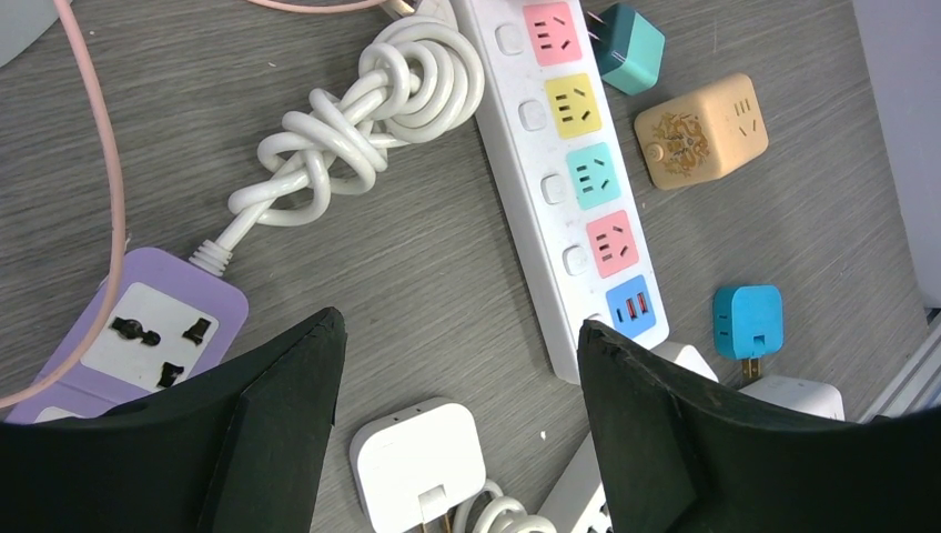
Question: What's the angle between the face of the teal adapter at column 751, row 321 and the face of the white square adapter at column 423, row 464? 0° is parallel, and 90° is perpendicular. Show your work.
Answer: Normal (right, down, forward): (0.43, 0.00, -0.90)
Other normal: (0.46, -0.01, -0.89)
Result: 2°

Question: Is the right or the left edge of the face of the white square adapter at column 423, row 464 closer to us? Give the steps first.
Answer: Normal (right, down, forward): (0.46, -0.01, -0.89)
Result: The left edge

